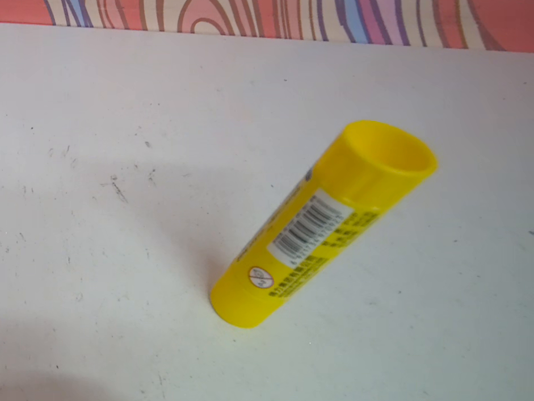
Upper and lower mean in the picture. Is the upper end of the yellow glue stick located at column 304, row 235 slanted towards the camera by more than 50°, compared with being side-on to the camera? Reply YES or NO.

NO

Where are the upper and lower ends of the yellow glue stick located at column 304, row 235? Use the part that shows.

column 406, row 132 and column 222, row 318

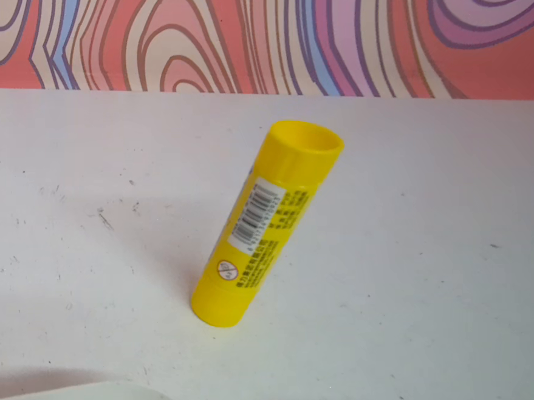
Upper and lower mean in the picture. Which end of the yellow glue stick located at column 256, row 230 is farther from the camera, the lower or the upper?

Lower.

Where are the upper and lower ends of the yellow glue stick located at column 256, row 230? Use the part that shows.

column 310, row 123 and column 209, row 323

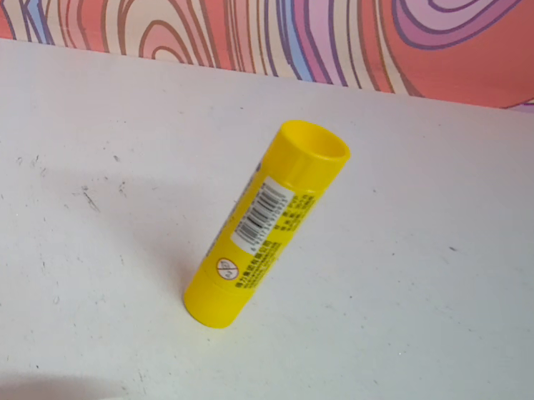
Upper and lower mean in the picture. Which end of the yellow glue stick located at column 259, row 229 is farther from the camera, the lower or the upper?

Lower.

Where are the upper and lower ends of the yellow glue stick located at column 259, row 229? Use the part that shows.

column 324, row 128 and column 199, row 321

